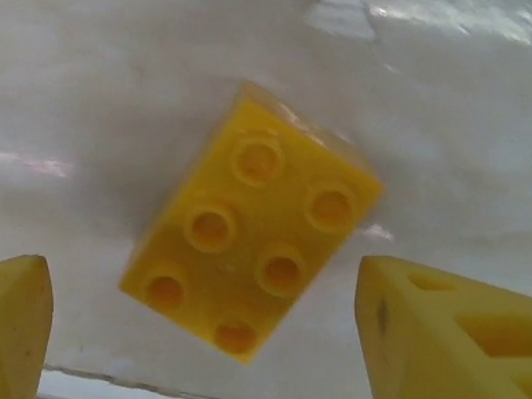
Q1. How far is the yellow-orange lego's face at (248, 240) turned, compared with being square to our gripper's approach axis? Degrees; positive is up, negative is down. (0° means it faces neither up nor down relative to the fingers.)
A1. 17

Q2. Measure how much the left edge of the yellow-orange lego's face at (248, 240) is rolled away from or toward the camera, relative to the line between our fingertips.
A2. 6 deg away from the camera.

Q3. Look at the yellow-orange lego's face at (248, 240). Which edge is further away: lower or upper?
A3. The lower edge.

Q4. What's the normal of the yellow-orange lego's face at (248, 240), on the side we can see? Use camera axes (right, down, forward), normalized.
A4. (0.02, 0.36, -0.93)

